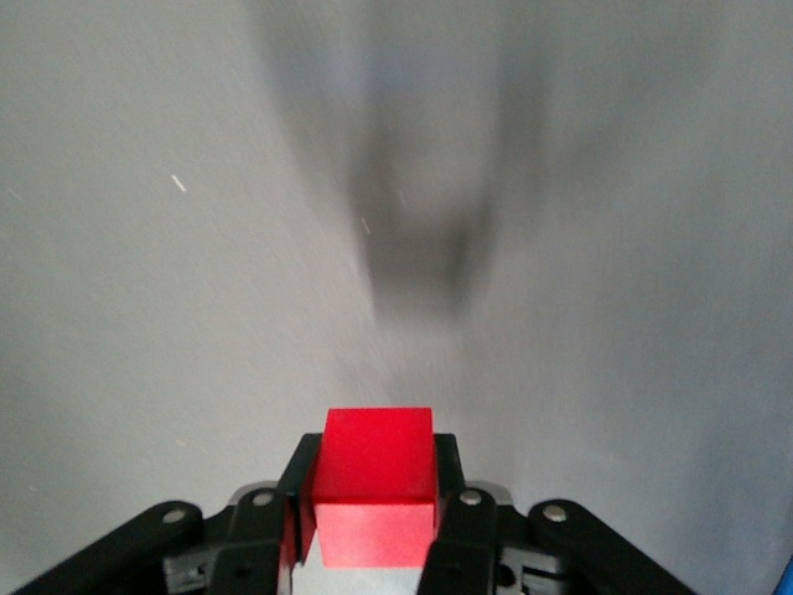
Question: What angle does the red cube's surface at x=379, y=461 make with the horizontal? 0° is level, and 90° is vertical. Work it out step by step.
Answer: Normal (right, down, forward): x=0.00, y=-0.88, z=-0.48
Up: x=-0.03, y=0.53, z=-0.85
Result: 87 degrees

